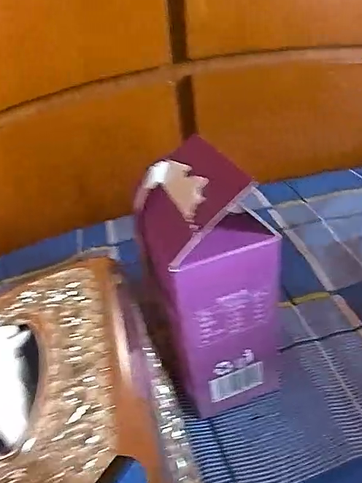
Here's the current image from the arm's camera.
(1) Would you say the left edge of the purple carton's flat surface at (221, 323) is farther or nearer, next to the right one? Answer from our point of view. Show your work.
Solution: Normal (right, down, forward): [0.31, 0.42, -0.86]
Result: Nearer
